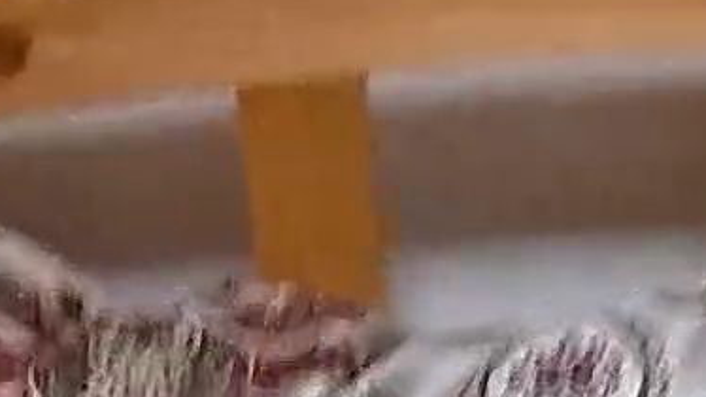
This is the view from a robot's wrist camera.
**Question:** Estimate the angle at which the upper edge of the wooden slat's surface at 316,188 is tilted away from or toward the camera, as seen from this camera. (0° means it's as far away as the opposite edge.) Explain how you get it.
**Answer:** Normal (right, down, forward): (-0.09, 0.08, -0.99)
Result: toward the camera by 4°

